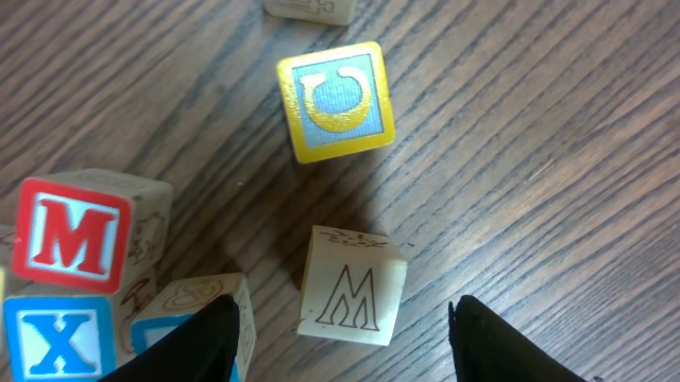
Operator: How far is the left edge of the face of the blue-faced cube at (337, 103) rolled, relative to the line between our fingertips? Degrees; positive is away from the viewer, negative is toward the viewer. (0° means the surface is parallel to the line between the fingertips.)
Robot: -4
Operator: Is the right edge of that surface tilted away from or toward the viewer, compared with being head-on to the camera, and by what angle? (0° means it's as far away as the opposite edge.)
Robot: 4 degrees away
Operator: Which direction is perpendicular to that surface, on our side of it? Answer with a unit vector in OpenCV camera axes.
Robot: [0.07, 0.18, -0.98]
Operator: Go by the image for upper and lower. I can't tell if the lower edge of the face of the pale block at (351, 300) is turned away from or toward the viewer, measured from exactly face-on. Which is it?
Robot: Away
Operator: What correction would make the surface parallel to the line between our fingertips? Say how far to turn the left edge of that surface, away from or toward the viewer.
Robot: Turn it 4 degrees away from the viewer
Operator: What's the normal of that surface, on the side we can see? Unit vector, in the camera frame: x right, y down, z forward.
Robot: [0.07, 0.15, -0.99]
